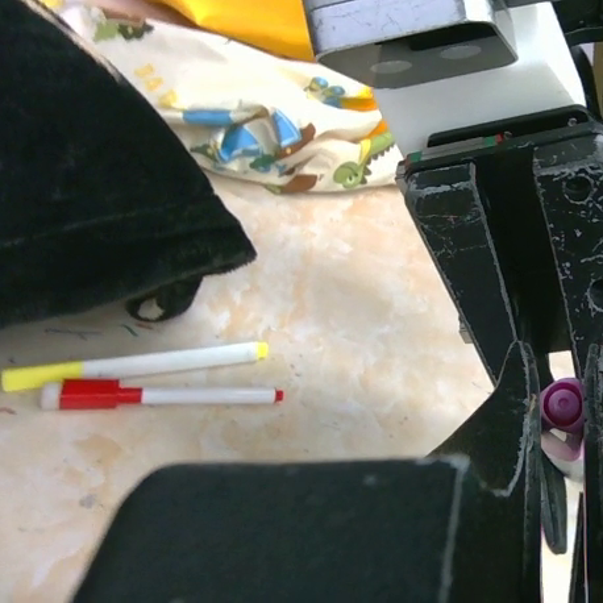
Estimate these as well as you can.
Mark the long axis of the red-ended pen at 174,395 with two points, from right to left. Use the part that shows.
283,396 and 40,395
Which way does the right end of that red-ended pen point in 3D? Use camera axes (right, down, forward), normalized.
x=0.96, y=0.11, z=0.24
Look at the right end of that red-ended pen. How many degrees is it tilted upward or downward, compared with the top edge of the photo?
0 degrees.
